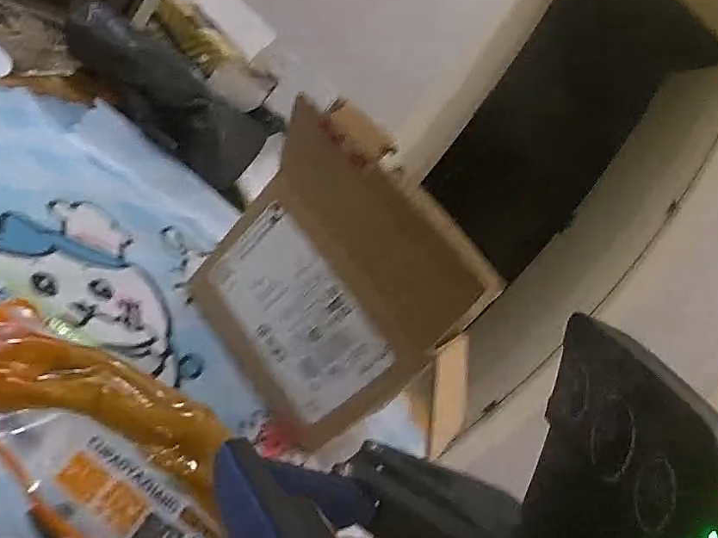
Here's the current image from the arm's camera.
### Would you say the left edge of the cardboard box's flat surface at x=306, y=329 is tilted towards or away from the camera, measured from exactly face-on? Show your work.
Normal (right, down, forward): [-0.35, 0.05, -0.94]
Result: away from the camera

